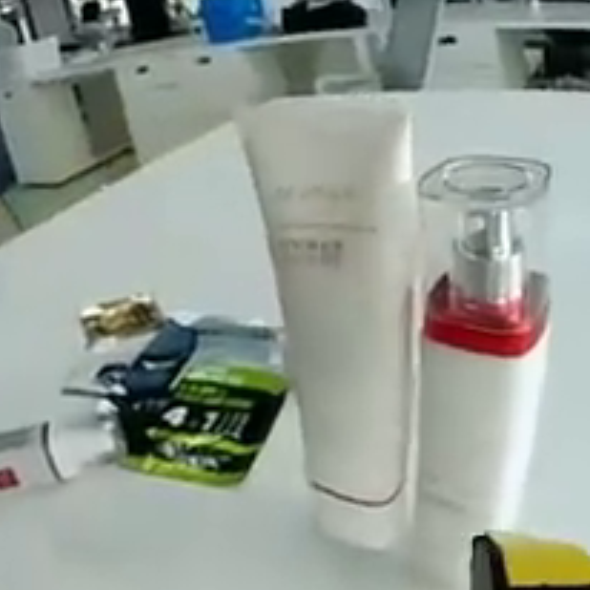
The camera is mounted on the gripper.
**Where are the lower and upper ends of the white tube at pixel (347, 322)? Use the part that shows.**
(353, 550) and (319, 94)

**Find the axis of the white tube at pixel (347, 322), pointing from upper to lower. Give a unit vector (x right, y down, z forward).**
(0.12, 0.90, 0.42)

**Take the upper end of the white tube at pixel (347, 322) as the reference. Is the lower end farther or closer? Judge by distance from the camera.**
farther

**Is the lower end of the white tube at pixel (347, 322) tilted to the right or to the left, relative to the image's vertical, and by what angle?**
4 degrees right

